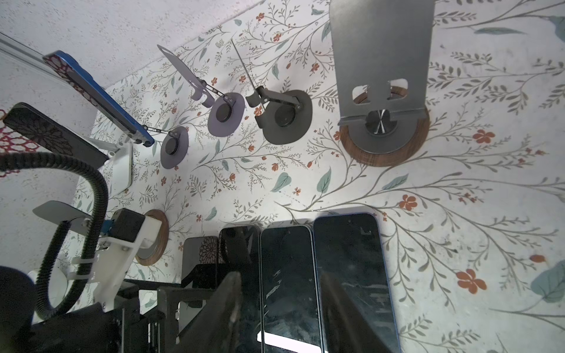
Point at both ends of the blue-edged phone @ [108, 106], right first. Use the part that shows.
[151, 146] and [49, 52]

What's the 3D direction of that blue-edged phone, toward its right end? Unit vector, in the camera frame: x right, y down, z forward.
x=0.36, y=0.60, z=0.71

